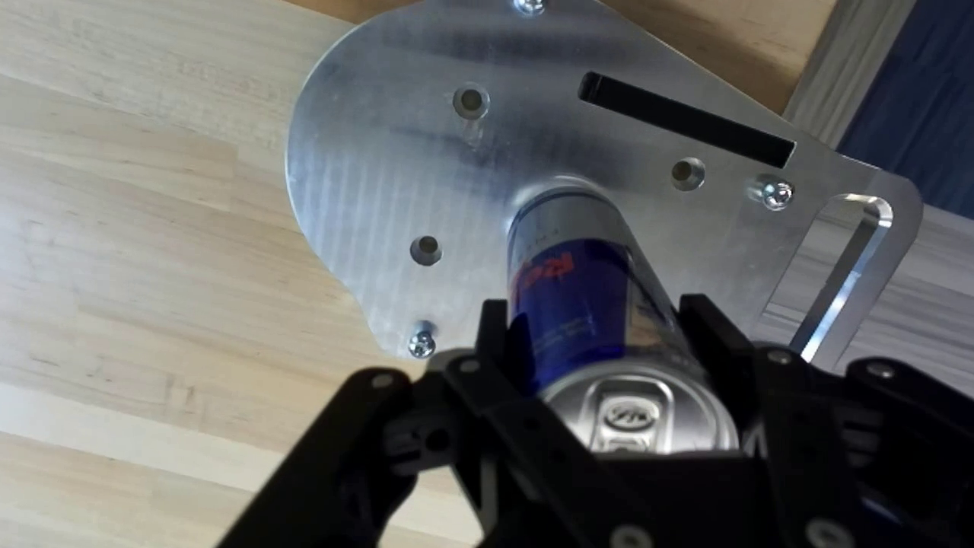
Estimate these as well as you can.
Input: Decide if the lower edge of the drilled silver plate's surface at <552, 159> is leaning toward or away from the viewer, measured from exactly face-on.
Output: Away
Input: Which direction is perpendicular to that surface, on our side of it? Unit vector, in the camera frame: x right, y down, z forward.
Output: (-0.01, 0.37, -0.93)
